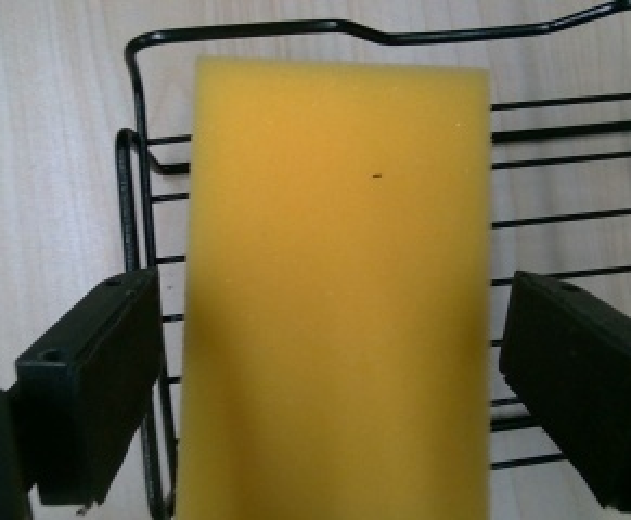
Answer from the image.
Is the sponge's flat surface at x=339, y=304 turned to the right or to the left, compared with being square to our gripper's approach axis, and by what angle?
right by 1°
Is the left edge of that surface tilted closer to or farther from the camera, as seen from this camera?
closer
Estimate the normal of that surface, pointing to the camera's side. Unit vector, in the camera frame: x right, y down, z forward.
[0.09, -0.06, -0.99]
